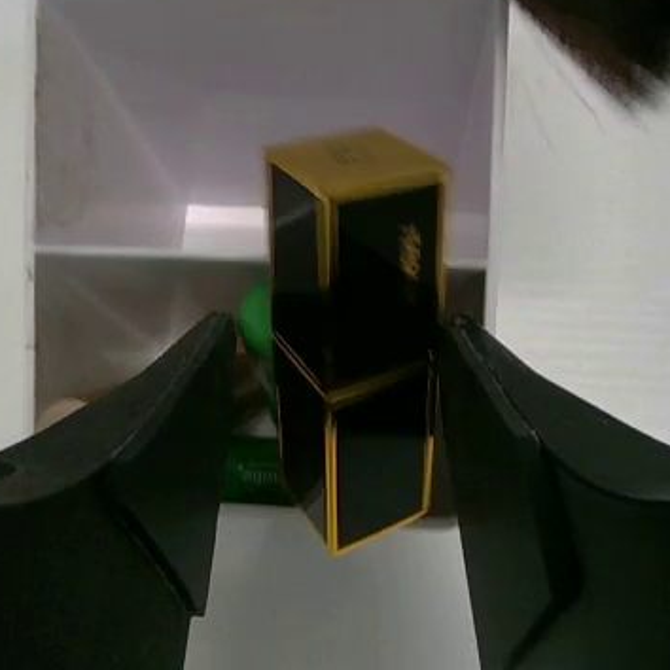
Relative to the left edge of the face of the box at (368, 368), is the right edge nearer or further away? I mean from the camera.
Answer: further away
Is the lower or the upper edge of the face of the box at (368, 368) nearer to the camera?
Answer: upper
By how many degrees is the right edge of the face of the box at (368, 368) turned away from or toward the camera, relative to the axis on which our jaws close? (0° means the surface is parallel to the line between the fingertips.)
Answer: away by 21°
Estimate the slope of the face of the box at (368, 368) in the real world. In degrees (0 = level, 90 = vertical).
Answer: 50°
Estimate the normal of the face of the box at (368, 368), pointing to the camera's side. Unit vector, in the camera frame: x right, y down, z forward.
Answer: (0.34, 0.48, -0.81)
